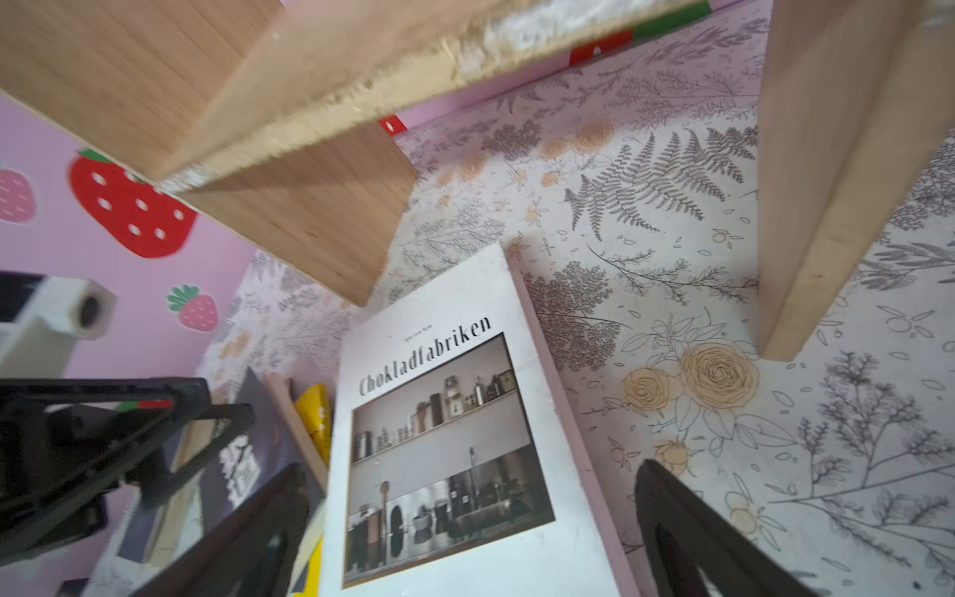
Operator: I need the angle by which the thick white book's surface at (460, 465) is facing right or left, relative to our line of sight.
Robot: Left by 32 degrees
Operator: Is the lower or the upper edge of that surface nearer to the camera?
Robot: The lower edge
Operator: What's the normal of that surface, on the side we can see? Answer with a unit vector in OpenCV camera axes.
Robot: x=-0.49, y=-0.49, z=-0.72
